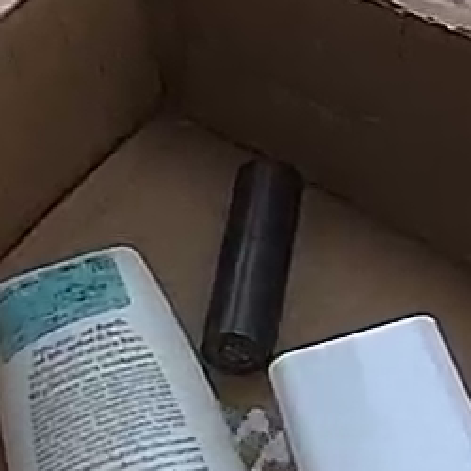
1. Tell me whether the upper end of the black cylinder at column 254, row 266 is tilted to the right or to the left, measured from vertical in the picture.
Right.
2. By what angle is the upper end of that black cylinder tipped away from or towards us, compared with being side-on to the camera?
Away by 36°.
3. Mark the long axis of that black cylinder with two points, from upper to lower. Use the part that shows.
column 273, row 160 and column 234, row 373
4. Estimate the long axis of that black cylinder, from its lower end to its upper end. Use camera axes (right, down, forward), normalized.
[0.16, -0.79, 0.60]
